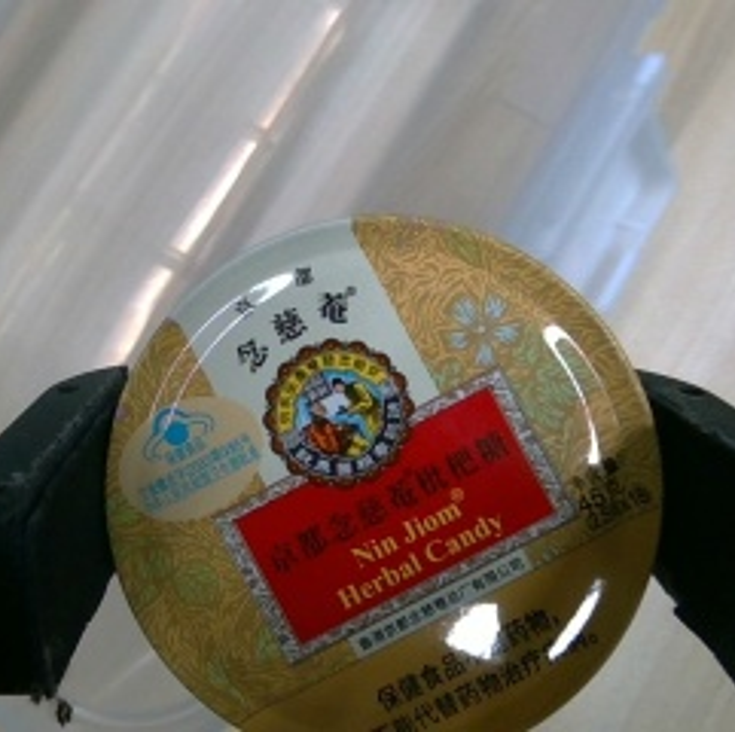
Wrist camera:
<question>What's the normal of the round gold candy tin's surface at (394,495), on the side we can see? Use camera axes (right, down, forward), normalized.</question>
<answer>[0.05, -0.01, -1.00]</answer>
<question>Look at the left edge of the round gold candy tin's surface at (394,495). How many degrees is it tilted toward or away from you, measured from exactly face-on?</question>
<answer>5° toward</answer>
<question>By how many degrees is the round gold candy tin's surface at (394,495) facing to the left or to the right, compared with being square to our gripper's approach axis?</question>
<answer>2° left</answer>
